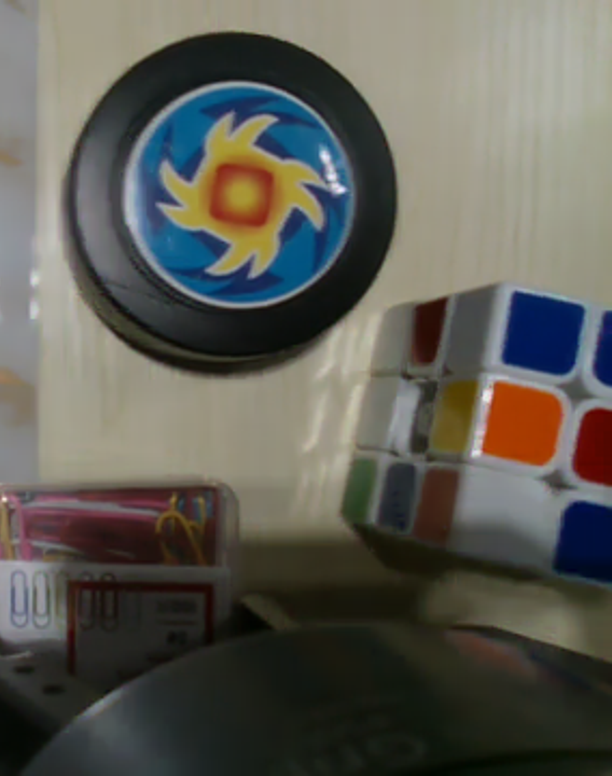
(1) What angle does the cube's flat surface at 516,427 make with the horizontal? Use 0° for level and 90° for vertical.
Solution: 1 degree.
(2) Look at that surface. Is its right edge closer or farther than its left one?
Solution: Farther.
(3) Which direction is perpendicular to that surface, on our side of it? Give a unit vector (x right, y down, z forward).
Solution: [0.34, 0.01, -0.94]
